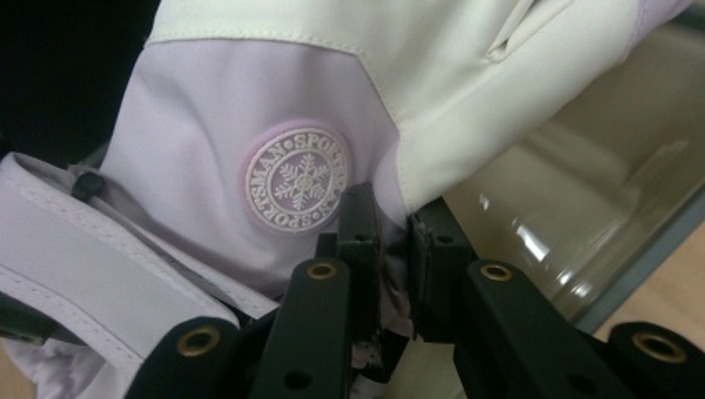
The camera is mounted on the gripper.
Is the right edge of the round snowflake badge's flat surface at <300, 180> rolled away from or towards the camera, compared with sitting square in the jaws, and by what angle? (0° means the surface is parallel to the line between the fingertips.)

16 deg away from the camera.

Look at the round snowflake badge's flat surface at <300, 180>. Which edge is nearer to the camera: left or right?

The left edge.

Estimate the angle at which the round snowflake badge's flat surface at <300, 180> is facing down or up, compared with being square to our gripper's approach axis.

5 deg down.

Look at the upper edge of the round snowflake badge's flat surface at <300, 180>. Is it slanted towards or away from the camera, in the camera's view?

Towards the camera.

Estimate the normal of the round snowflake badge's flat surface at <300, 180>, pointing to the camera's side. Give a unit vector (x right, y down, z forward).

(0.29, 0.37, -0.88)

